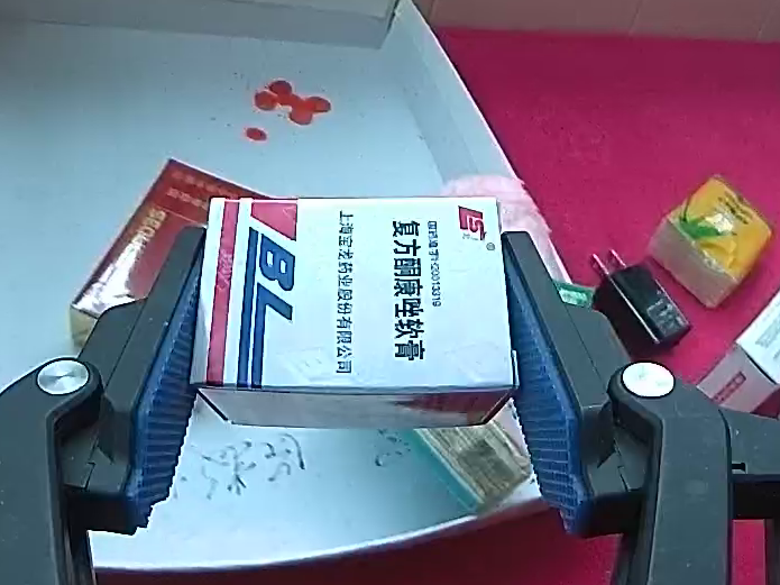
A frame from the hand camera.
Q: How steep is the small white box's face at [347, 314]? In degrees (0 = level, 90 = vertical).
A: 22 deg
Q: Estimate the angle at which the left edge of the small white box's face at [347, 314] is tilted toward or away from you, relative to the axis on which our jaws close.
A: 1 deg away from me
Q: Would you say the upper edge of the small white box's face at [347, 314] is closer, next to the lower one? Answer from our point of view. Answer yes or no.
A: No
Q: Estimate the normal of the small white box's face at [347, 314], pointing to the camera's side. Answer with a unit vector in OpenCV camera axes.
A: [0.04, -0.36, -0.93]
